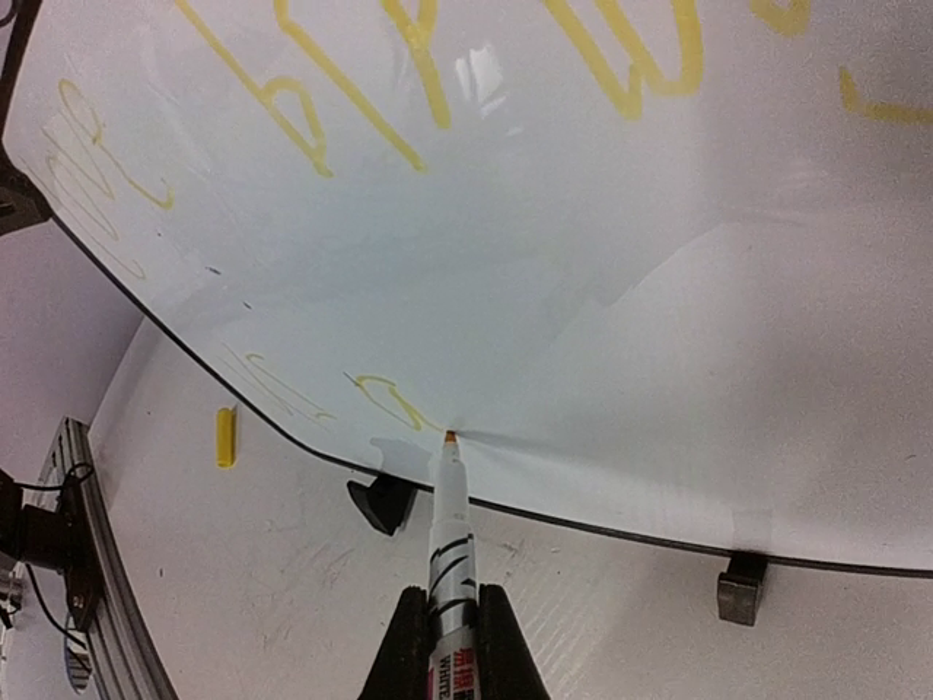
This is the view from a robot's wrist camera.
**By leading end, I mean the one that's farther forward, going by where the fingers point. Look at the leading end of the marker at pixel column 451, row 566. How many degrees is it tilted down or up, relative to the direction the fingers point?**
2° down.

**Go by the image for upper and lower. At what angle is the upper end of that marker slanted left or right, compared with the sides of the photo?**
1° left.

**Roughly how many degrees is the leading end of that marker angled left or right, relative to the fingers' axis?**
1° left.

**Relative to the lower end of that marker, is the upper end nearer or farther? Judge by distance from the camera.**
Farther.

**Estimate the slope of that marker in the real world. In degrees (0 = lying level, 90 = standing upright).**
31°.

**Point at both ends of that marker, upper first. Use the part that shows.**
column 449, row 432 and column 452, row 699

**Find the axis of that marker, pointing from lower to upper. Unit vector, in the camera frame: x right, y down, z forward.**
x=-0.03, y=-0.42, z=0.91

